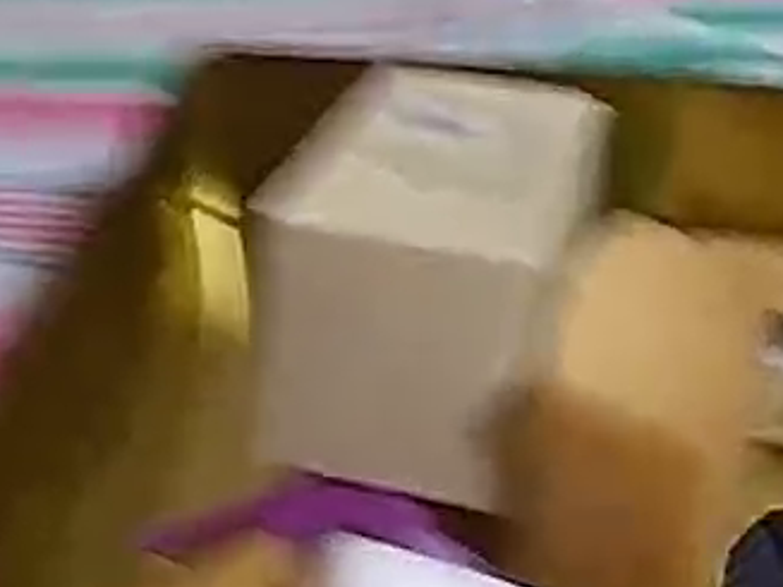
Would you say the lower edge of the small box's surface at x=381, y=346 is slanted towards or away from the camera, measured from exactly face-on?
Away.
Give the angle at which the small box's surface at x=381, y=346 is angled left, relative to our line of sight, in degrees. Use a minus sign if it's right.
17
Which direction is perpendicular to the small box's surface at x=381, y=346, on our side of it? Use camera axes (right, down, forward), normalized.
(-0.26, 0.39, -0.88)
